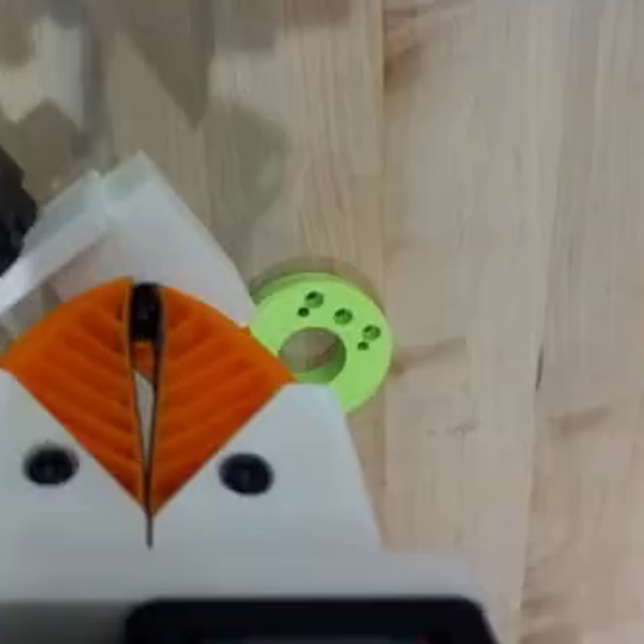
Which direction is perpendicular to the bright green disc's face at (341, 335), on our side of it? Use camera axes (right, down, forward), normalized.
(0.28, 0.44, -0.85)
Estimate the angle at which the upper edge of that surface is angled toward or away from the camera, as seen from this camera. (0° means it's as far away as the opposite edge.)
28 deg toward
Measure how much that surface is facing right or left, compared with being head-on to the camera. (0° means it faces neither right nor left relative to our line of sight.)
20 deg right
